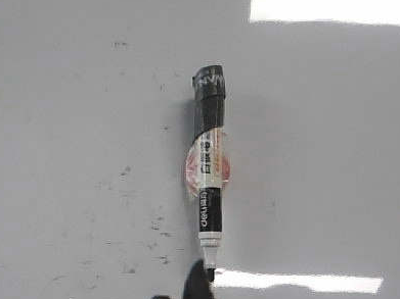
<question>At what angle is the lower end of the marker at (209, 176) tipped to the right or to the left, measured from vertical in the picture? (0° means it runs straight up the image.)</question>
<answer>0°.</answer>
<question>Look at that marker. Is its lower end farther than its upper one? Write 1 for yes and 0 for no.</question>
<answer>0</answer>
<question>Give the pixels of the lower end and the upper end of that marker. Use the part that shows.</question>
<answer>(210, 282) and (208, 65)</answer>
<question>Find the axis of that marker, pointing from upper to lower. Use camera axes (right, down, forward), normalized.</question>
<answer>(0.01, 0.97, -0.24)</answer>
